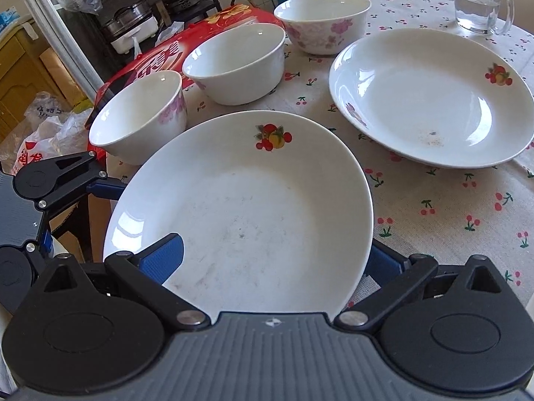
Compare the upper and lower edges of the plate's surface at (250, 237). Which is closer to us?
the lower edge
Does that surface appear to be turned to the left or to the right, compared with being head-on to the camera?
left
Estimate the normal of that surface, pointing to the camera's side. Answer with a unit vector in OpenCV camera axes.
[-0.30, -0.48, -0.82]
